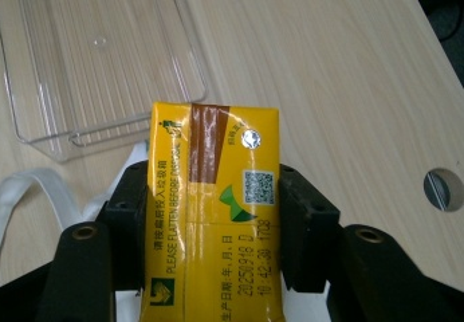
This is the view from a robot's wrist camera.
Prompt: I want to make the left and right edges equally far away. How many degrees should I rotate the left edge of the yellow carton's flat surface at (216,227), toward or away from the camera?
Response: turn it away from the camera by 8°

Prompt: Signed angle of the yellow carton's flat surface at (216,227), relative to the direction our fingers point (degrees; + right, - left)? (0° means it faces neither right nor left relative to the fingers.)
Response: 0

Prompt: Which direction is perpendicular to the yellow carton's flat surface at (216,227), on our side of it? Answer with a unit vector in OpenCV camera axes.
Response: x=0.19, y=-0.21, z=-0.96

